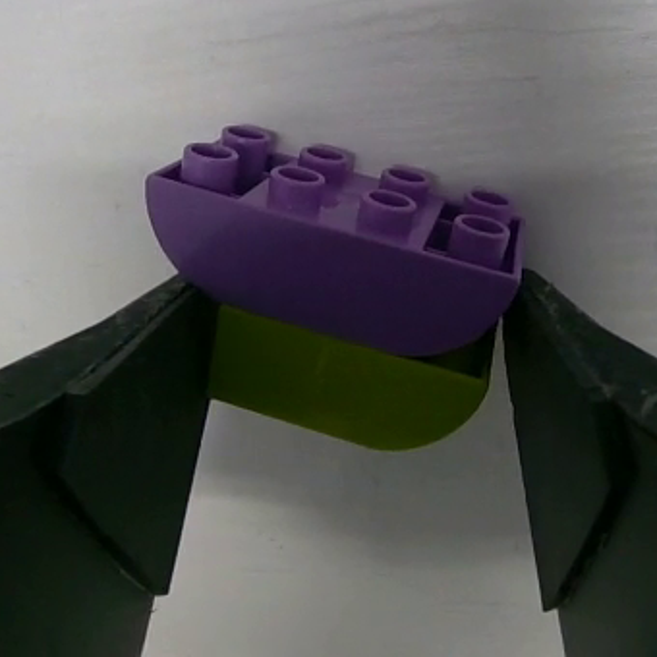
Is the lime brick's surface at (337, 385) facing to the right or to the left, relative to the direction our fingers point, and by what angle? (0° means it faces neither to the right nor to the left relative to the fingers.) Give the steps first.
Normal (right, down, forward): x=-0.23, y=0.49, z=-0.84
Fingers: x=0.05, y=-0.87, z=0.49
Result: 10 degrees left

